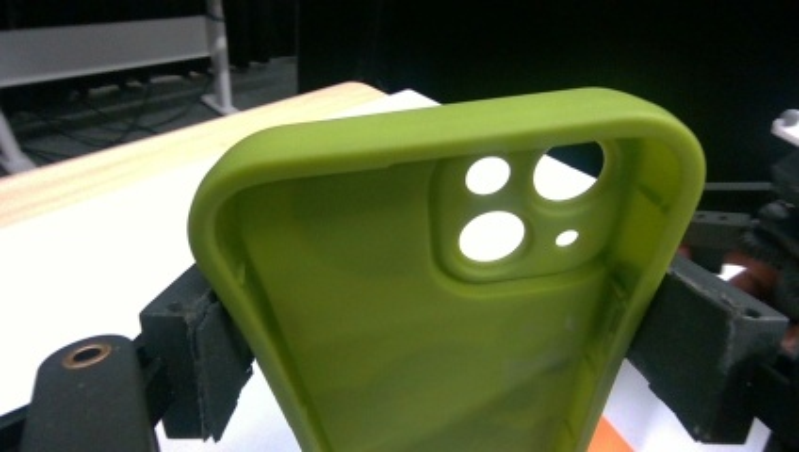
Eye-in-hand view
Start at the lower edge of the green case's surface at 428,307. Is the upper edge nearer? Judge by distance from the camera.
Yes.
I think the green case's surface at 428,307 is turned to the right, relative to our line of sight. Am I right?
Yes.
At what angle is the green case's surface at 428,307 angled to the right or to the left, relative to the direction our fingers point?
Right by 7 deg.
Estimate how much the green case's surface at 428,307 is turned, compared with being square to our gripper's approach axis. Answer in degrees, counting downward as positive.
15
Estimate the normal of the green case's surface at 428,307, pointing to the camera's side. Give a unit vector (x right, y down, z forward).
[0.11, 0.53, -0.84]
